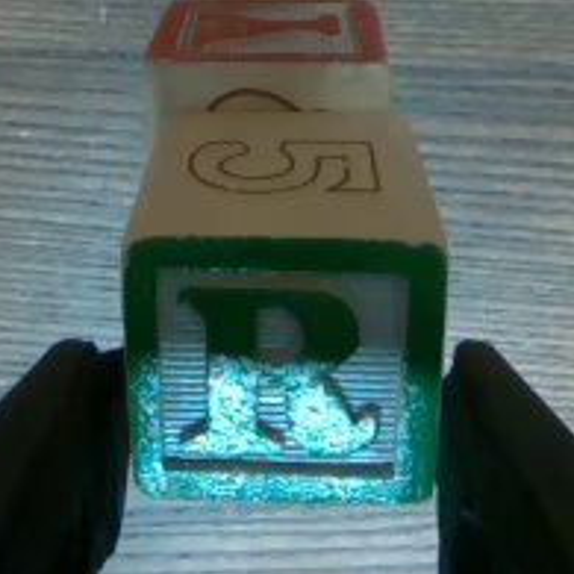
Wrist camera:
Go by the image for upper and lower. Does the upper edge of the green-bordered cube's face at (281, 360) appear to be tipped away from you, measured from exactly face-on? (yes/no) no
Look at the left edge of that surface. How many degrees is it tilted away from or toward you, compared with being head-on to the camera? away from me by 1°
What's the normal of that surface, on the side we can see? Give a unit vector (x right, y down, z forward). [-0.01, 0.41, -0.91]
